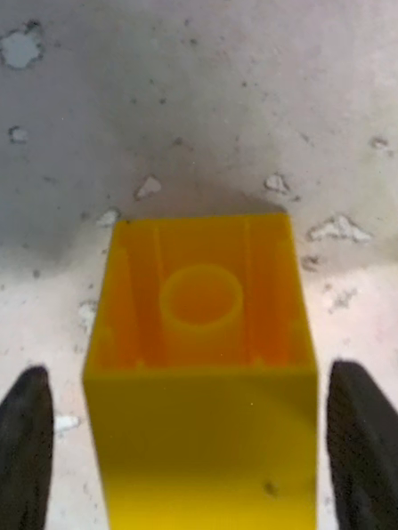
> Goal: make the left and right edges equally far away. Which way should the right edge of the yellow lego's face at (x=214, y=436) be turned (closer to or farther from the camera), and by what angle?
Turn it 1 deg farther from the camera
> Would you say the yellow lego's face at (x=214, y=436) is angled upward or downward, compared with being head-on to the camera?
Downward
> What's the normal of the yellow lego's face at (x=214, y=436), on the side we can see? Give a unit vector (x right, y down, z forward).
x=-0.03, y=0.63, z=-0.78
